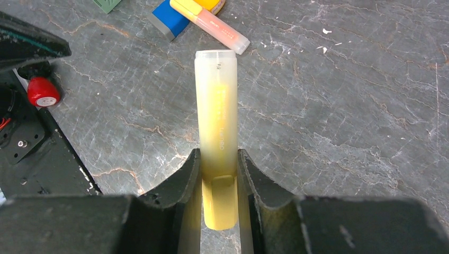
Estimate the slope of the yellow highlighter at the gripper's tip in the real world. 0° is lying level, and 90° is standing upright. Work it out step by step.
Ends: upper 213,50; lower 221,229
Axis, lower to upper (right, down, forward): [-0.03, -0.96, -0.29]
Up: [-0.19, -0.20, -0.96]
Result: 29 deg.
